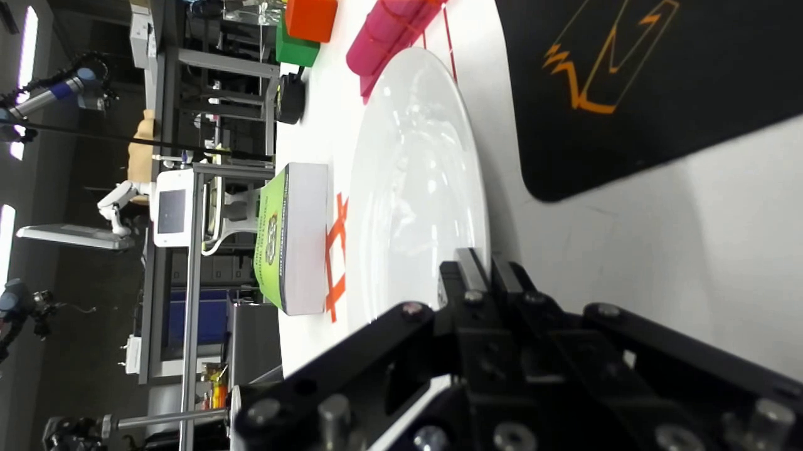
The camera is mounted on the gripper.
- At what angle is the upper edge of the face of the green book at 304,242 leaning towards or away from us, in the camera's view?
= 0 degrees.
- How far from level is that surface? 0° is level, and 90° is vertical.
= 79 degrees.
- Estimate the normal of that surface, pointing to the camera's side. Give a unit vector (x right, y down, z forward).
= [0.25, -0.04, -0.97]
